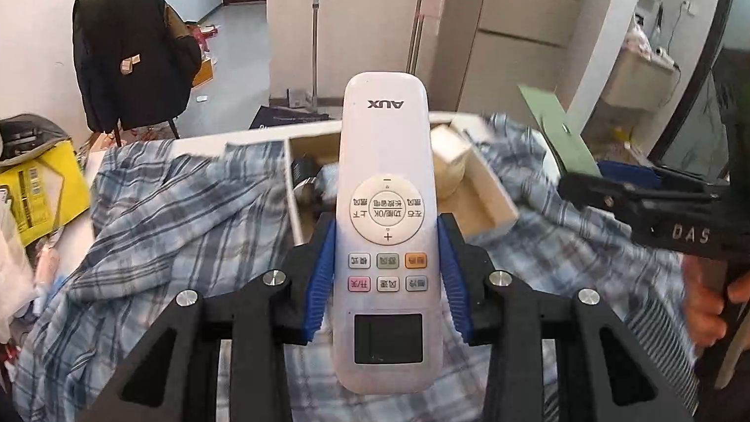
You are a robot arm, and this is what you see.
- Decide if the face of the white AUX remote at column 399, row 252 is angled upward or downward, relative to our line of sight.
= up
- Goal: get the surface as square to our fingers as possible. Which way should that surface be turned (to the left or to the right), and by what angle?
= turn it 2° left
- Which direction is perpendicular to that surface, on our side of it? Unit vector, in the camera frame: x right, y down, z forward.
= [0.01, -0.27, -0.96]
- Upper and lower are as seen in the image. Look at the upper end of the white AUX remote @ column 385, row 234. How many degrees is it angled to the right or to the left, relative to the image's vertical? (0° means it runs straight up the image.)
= 1° left
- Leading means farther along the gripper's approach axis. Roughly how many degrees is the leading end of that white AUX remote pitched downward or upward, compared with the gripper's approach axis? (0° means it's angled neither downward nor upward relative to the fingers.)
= 46° up
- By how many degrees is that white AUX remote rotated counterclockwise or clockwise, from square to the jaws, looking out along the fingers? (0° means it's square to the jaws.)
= 2° CCW
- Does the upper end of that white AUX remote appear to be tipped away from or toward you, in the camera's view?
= away
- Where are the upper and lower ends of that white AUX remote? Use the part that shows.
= column 381, row 72 and column 389, row 393
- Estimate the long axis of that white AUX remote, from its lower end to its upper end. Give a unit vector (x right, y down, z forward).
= [-0.01, -0.96, 0.27]
